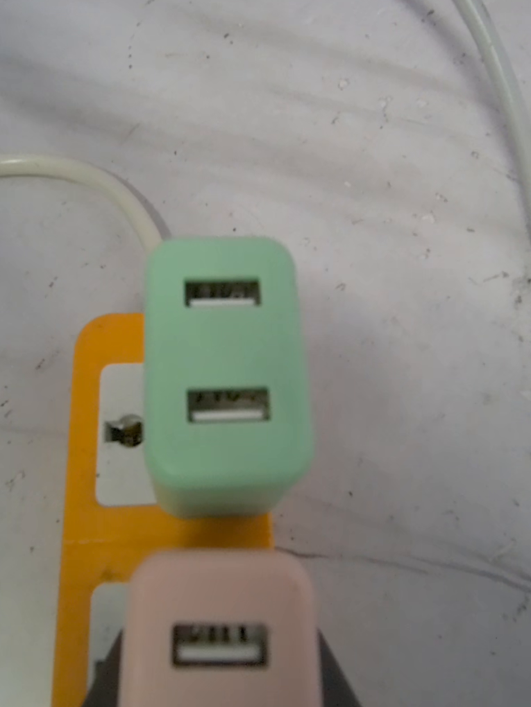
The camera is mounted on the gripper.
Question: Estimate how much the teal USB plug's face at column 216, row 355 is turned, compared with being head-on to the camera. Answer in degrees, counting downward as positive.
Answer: -22

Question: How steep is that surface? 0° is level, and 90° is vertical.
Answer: 2°

